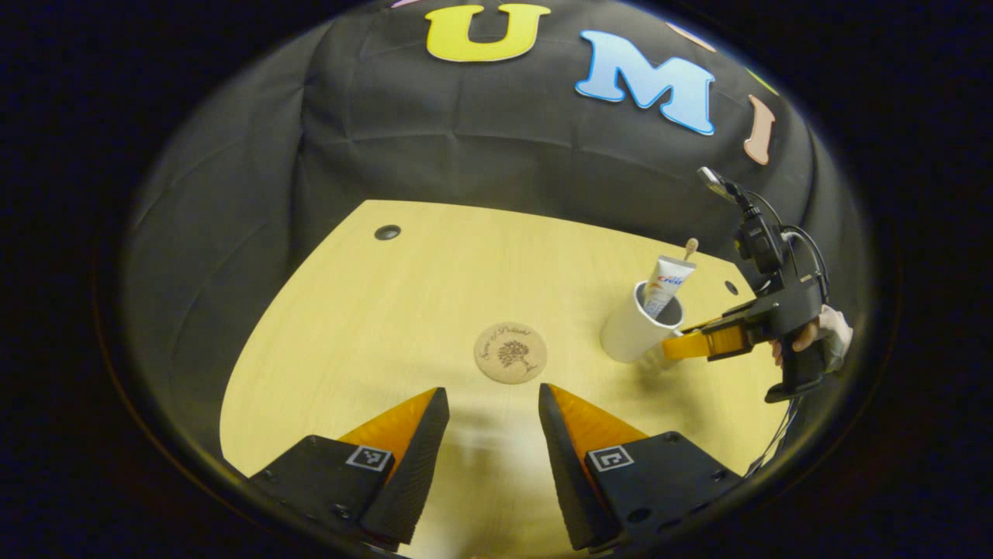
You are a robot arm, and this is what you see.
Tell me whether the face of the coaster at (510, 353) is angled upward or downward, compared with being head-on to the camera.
upward
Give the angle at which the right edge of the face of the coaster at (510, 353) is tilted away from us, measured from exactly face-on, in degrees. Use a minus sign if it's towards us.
10
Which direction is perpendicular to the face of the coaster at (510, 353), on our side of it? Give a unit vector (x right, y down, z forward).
[0.11, -0.70, -0.71]
